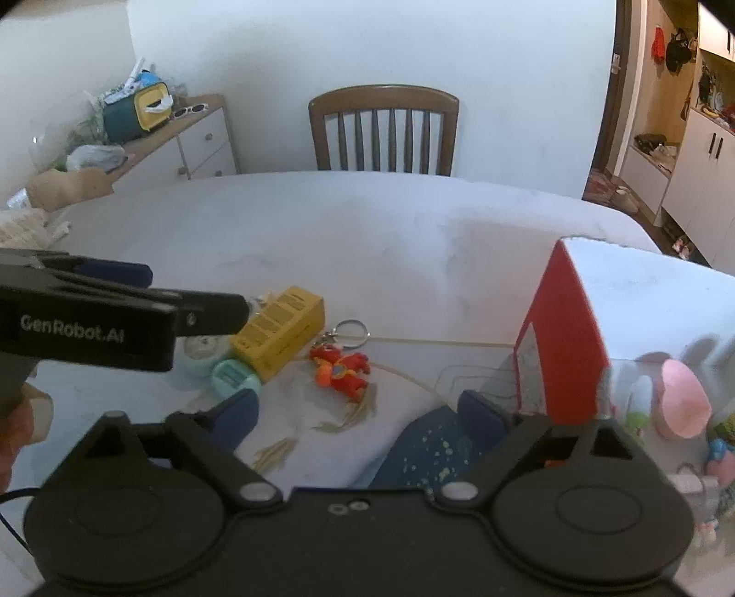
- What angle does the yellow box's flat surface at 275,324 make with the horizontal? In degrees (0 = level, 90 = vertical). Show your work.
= Normal (right, down, forward): (0.00, -0.69, -0.72)
Up: (-0.03, -0.70, -0.72)
Result: 1 degree.
